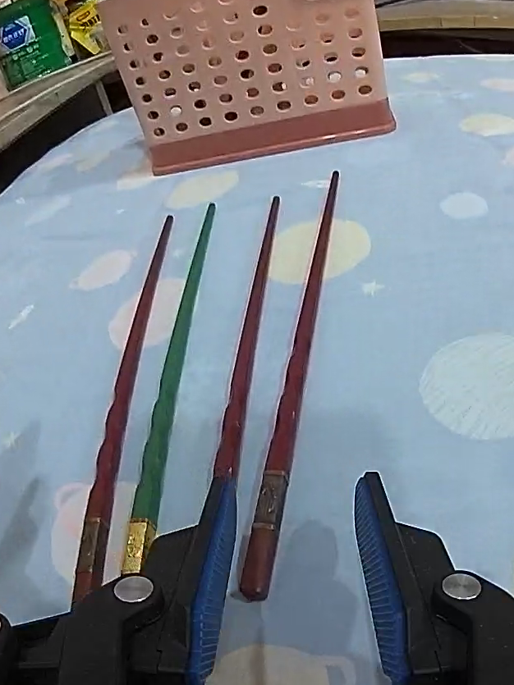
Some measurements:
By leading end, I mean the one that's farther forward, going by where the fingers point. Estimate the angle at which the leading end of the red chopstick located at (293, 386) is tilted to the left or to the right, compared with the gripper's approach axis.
Right by 10°
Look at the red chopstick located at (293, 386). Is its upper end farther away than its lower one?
Yes
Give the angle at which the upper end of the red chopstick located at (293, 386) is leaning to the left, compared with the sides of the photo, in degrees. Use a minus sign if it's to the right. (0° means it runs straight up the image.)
-11
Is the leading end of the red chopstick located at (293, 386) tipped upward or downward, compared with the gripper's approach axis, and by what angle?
Up by 33°
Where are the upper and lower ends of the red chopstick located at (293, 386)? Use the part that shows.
(336, 172) and (250, 600)
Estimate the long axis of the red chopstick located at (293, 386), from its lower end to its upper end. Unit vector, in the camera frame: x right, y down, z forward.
[0.20, -0.70, 0.68]
